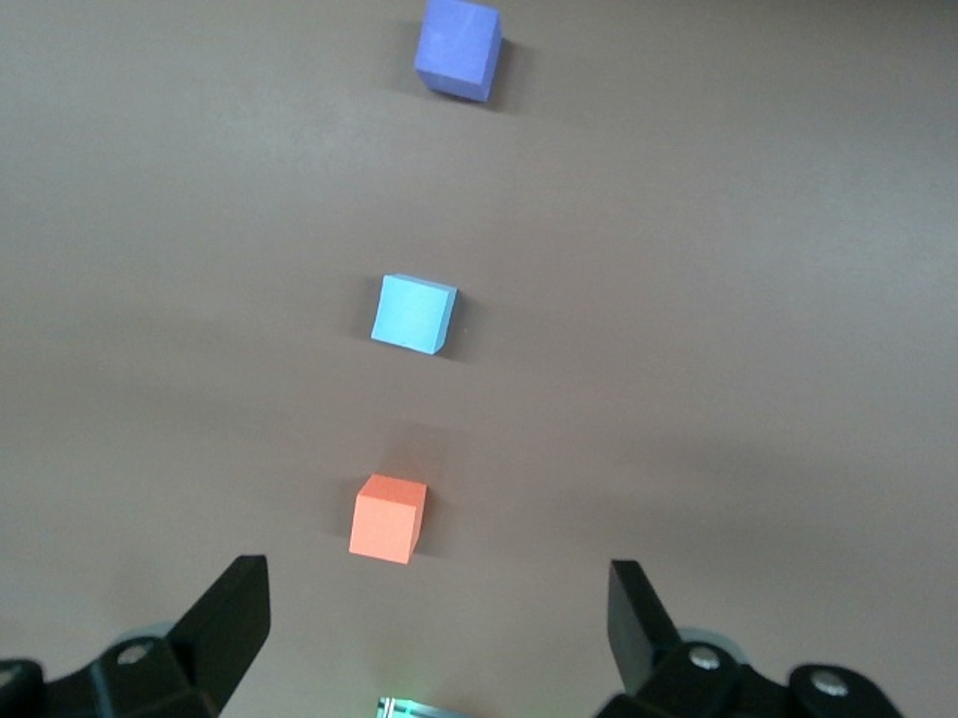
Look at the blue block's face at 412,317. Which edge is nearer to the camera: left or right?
The right edge.

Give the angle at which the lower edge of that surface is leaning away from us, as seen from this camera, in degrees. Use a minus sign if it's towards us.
6

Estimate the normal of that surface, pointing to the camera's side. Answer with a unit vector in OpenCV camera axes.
x=-0.08, y=0.18, z=-0.98

